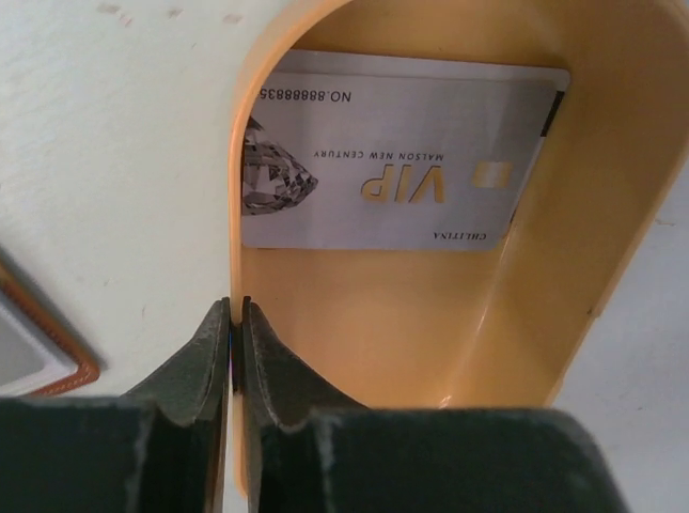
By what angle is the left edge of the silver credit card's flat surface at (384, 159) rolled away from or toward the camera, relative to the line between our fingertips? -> toward the camera by 5 deg
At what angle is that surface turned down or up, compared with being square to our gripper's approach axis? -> up by 19 deg
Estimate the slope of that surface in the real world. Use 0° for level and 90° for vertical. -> 3 deg
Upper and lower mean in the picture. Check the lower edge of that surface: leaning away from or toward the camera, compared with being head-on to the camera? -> away from the camera
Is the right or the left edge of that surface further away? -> the right edge
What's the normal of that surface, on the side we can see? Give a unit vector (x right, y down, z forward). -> x=0.27, y=0.54, z=-0.80
